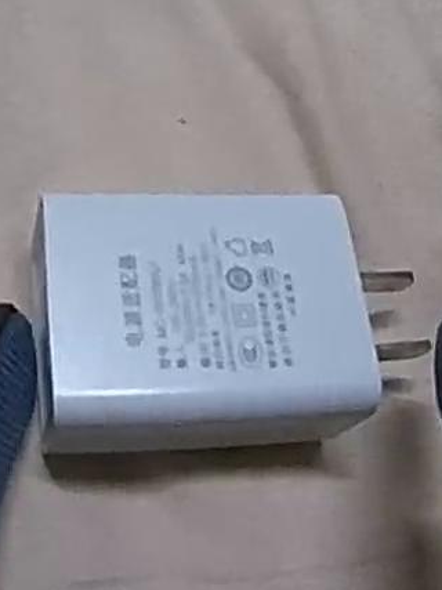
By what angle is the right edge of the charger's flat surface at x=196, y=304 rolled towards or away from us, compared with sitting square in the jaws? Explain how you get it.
Normal (right, down, forward): x=0.20, y=-0.35, z=-0.91
Line between the fingertips: x=1.00, y=0.00, z=0.01
Result: away by 11 deg
